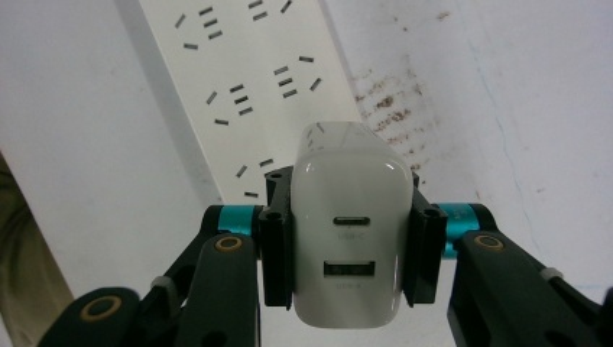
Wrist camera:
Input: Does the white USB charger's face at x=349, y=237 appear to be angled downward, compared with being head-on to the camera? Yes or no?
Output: Yes.
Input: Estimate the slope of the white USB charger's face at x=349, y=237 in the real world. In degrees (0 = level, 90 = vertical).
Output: 8°.
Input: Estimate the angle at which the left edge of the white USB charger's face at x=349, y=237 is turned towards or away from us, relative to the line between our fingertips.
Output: 1° away.
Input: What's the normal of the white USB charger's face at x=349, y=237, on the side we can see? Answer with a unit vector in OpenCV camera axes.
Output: (0.00, 0.26, -0.97)
